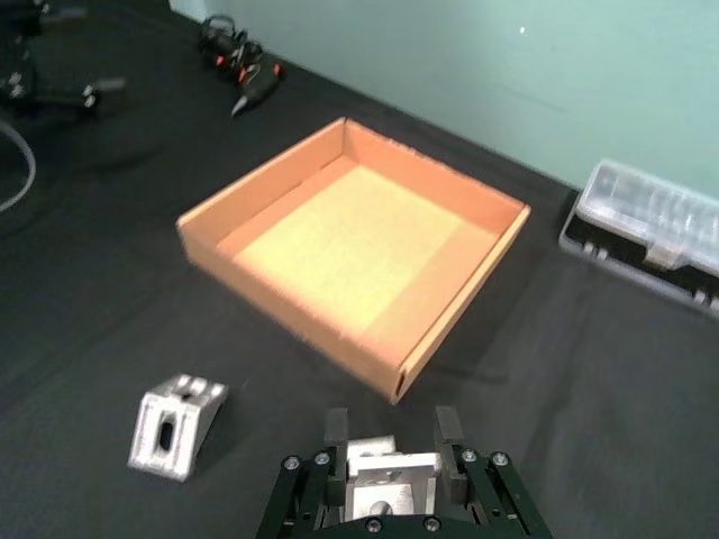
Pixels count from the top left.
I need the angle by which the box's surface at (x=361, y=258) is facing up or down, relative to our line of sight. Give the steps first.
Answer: Normal (right, down, forward): (0.10, -0.66, -0.74)
Result: 43° up
